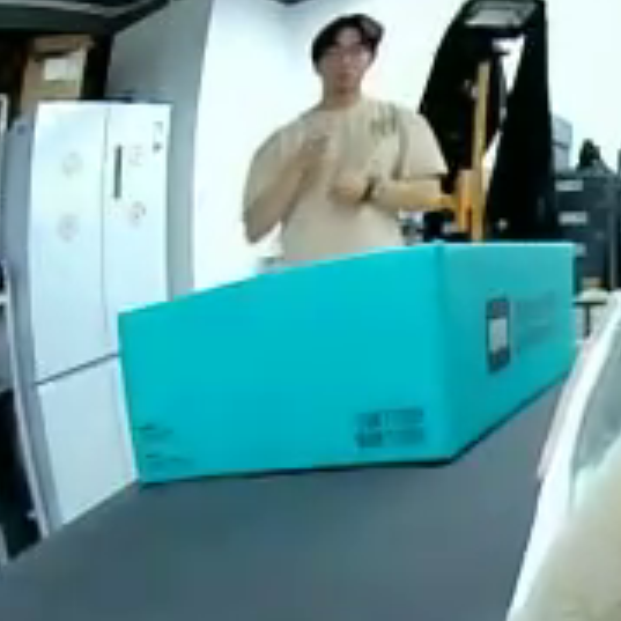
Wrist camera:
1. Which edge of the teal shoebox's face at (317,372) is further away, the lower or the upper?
the lower edge
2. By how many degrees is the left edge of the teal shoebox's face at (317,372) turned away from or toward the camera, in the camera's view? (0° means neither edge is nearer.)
33 degrees away from the camera
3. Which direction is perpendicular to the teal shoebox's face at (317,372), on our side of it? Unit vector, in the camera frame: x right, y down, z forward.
[-0.55, 0.10, -0.83]
